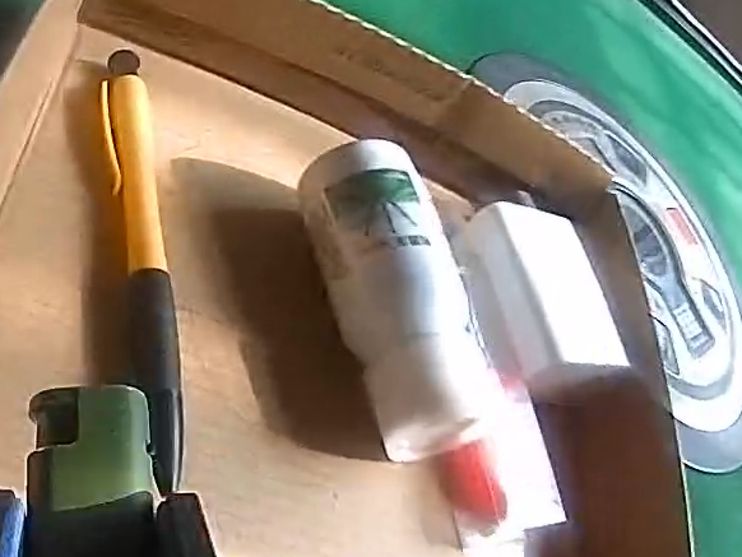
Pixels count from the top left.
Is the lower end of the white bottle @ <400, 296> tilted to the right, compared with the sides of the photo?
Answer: yep
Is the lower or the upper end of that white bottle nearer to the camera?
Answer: the lower end
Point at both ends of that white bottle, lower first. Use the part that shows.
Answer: <445, 451> and <345, 145>
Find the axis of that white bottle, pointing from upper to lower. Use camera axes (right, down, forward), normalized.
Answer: [0.29, 0.89, -0.35]
